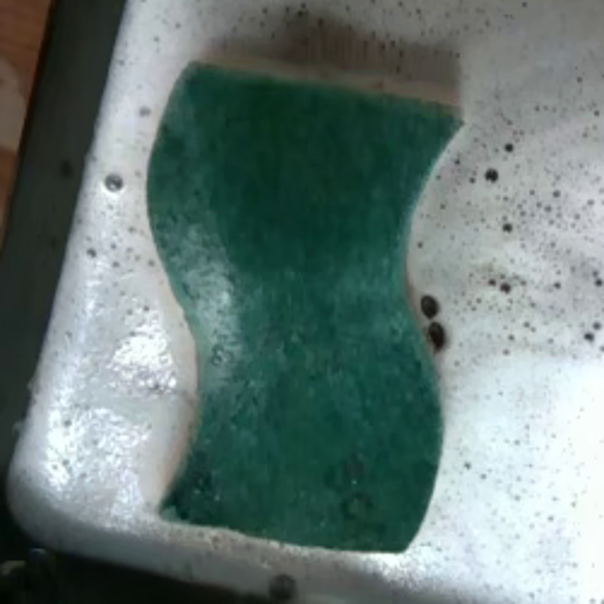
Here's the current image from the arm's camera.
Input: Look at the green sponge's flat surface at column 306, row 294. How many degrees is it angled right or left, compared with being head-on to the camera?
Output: 0°
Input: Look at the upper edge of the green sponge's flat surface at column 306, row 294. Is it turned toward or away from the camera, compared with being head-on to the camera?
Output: Toward the camera
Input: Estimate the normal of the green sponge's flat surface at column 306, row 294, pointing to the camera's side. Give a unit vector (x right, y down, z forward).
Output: x=0.00, y=0.17, z=-0.99
